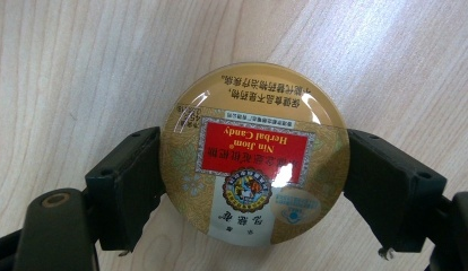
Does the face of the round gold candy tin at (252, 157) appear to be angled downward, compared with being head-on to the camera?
Yes.

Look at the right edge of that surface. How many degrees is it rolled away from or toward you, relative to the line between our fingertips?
2° toward me.

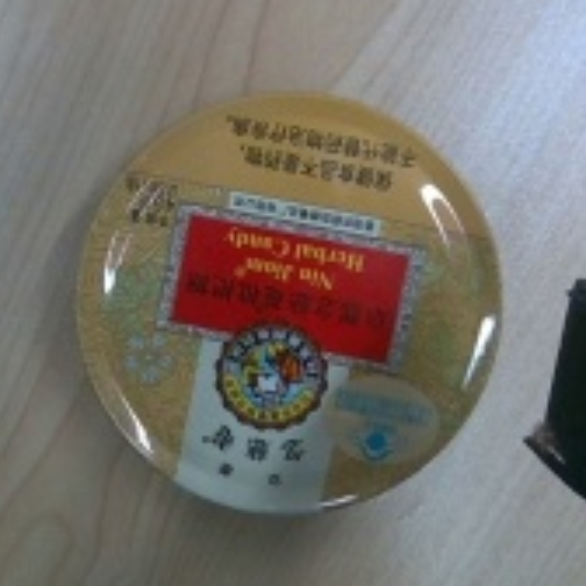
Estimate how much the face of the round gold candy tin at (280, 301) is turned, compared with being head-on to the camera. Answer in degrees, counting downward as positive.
6

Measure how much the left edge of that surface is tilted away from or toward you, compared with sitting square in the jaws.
4° away from me.

